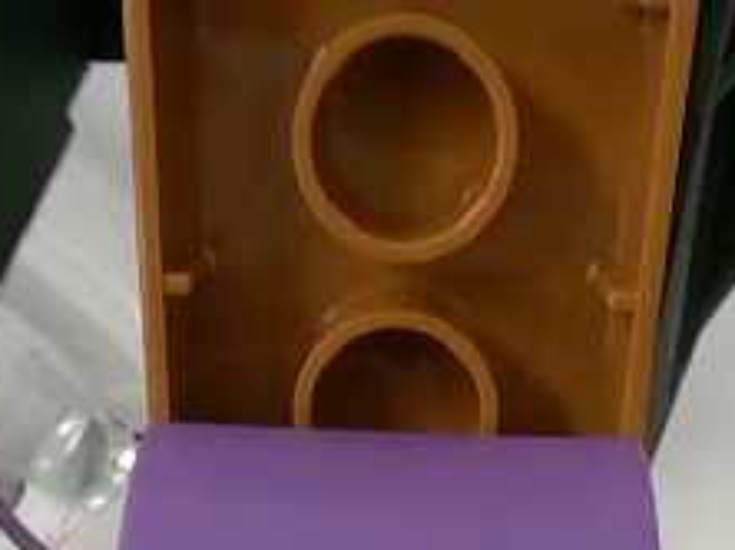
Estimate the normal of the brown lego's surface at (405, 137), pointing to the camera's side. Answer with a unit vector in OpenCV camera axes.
(-0.10, 0.11, -0.99)
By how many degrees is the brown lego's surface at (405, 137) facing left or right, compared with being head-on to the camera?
4 degrees left.
